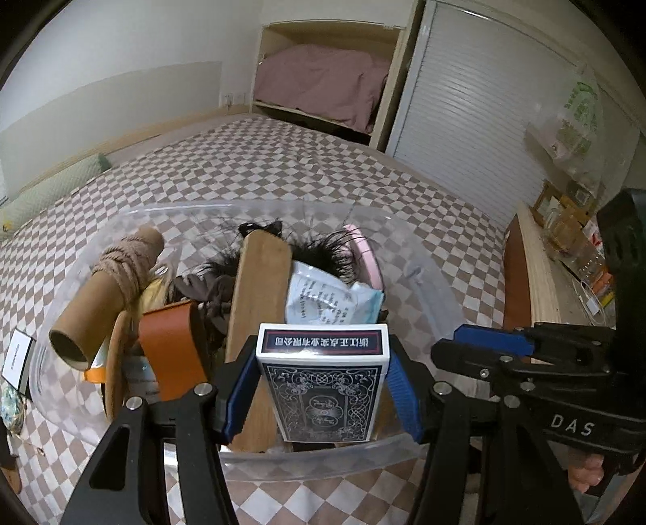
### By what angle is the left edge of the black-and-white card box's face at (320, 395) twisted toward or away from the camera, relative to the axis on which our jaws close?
4 degrees away from the camera

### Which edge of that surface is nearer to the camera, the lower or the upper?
the upper edge

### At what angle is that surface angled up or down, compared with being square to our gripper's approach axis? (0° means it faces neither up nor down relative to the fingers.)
8 degrees down

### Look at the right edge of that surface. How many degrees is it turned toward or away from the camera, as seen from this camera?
5 degrees toward the camera

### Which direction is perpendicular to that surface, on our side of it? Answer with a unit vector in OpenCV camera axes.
x=-0.05, y=0.34, z=-0.94

